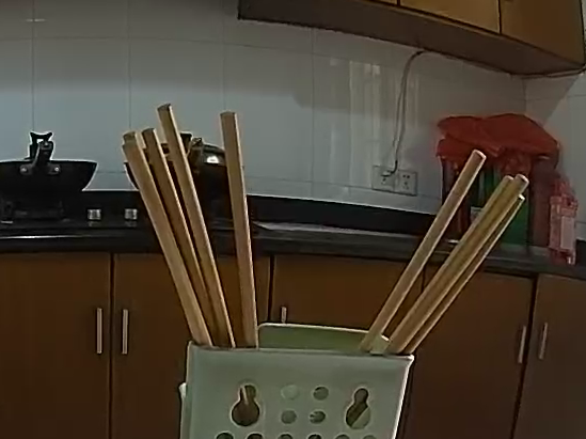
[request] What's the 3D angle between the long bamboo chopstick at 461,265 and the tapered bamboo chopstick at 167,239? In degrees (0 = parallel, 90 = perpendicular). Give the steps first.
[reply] Ends: upper 522,175; lower 397,355
Axis, lower to upper (right, down, forward): [0.50, -0.84, -0.22]
Other ends: upper 126,132; lower 205,348
Other axis, lower to upper: [-0.20, -0.89, -0.41]
Result: 43°
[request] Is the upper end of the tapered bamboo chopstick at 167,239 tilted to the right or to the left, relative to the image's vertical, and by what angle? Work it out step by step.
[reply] Ends: upper 126,132; lower 205,348
Result: 20° left
